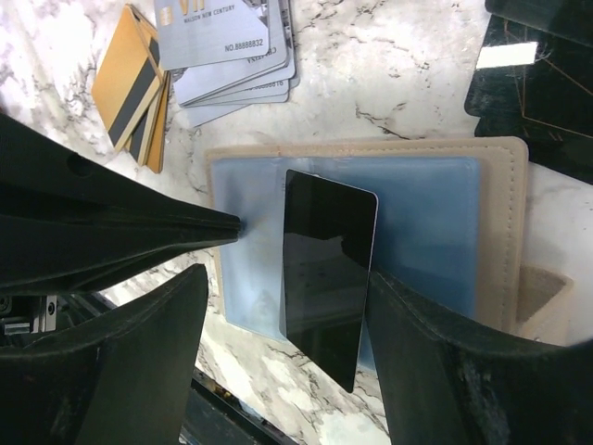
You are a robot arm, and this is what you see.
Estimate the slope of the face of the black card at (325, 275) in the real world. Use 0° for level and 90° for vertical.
6 degrees.
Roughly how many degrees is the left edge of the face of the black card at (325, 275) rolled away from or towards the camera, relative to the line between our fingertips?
Away by 45 degrees.
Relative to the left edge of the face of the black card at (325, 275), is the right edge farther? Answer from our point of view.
No.
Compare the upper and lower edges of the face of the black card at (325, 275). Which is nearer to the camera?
Upper.
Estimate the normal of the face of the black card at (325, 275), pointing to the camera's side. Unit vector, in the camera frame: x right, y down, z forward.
(-0.71, 0.17, -0.68)
